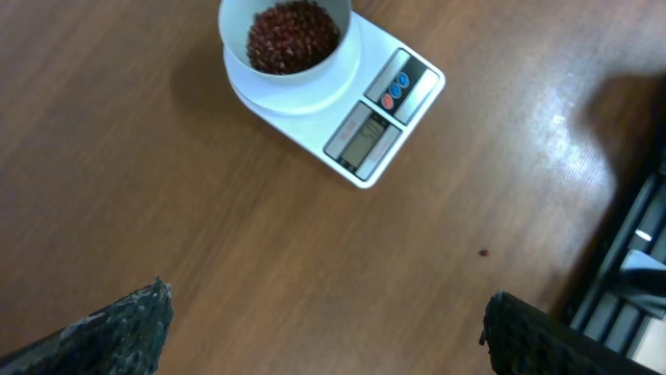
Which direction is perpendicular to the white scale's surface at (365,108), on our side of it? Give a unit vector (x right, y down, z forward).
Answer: [0.06, -0.09, -0.99]
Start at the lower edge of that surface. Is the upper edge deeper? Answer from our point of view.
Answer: Yes.
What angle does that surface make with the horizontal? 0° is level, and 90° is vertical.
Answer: 7°.
